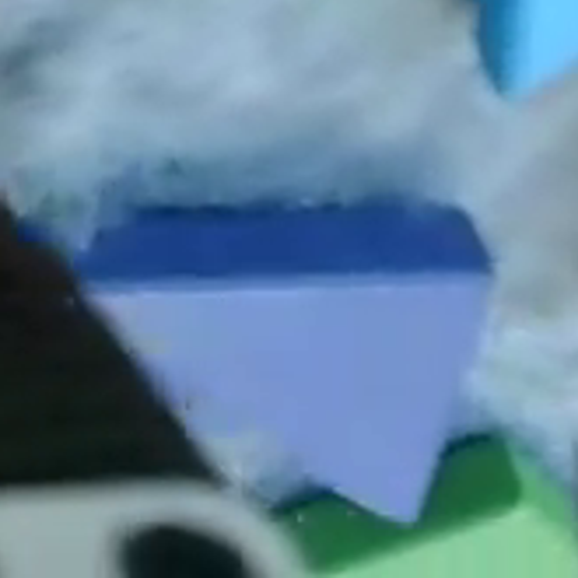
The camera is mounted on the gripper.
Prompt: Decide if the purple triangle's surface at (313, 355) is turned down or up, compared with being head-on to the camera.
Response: down

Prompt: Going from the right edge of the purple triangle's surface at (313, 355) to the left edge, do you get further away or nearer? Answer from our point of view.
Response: nearer

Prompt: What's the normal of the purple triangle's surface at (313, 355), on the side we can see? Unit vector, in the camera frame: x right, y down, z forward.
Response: (0.19, 0.79, -0.58)

